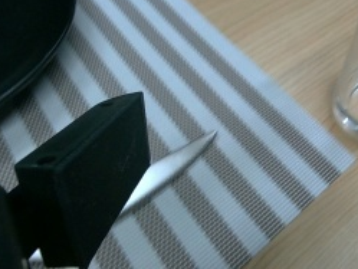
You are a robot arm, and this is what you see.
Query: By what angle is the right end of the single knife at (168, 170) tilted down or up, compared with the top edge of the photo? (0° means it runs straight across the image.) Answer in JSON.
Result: {"direction": "up", "degrees": 40}
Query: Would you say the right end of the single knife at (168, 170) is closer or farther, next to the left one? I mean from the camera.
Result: farther
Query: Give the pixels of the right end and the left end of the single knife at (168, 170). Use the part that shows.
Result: (215, 131) and (116, 214)
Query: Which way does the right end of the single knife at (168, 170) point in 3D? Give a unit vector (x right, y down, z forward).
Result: x=0.76, y=-0.61, z=0.23
